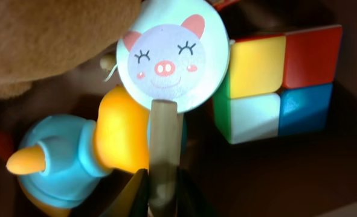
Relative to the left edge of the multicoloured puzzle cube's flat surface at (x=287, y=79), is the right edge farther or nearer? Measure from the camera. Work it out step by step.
Normal (right, down, forward): (0.09, 0.38, -0.92)
Result: farther
